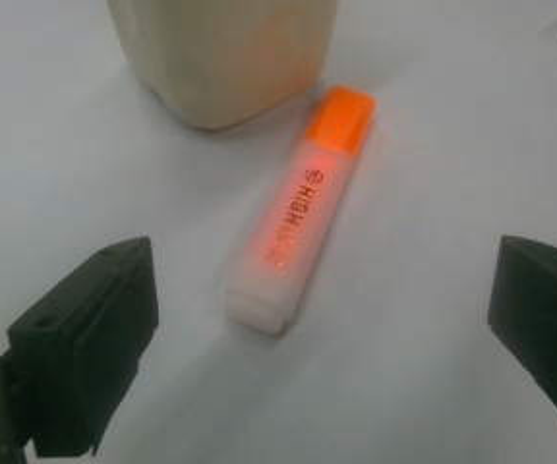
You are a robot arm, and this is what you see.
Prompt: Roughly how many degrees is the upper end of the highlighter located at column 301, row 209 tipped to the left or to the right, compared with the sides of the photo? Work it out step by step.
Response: Ends: upper column 355, row 88; lower column 248, row 325
Result: to the right by 24°

